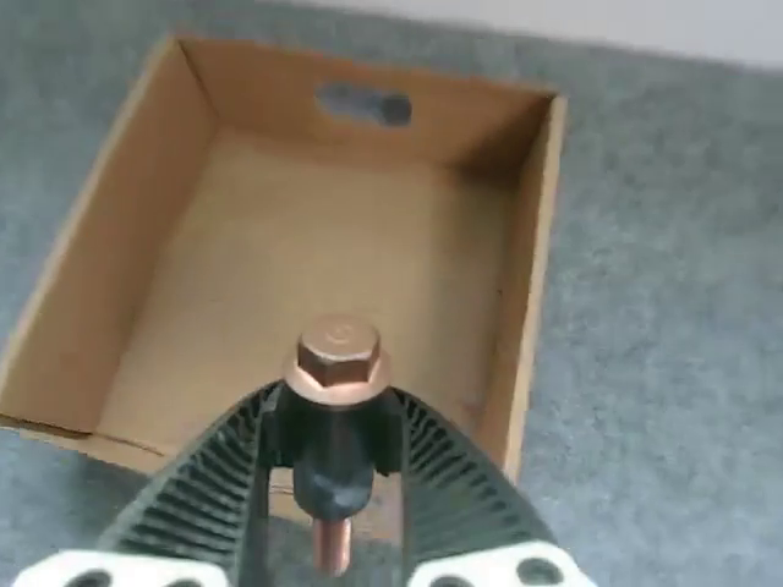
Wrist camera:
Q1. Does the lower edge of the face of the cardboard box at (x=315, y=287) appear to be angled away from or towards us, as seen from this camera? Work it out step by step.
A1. Normal (right, down, forward): x=-0.03, y=-0.36, z=-0.93
Result: Towards us

